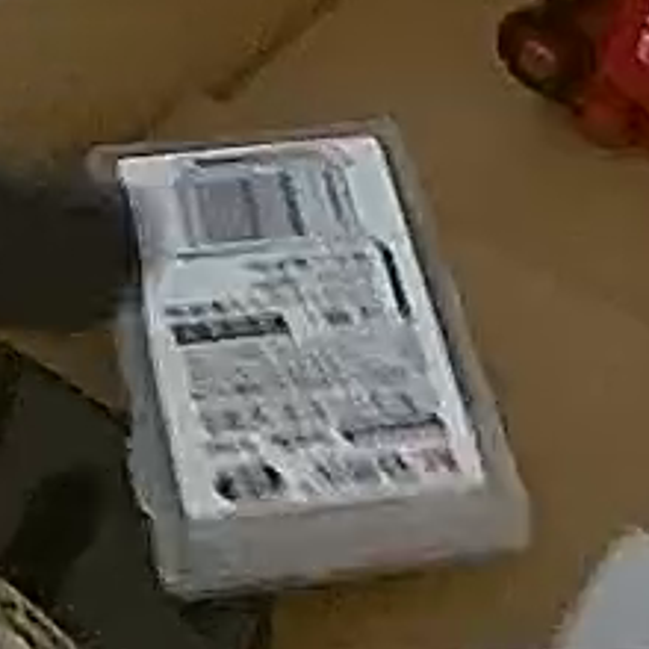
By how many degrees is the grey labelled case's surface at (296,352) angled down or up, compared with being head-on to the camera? up by 40 degrees
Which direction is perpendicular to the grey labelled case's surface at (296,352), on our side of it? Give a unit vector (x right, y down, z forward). [-0.03, -0.65, -0.76]
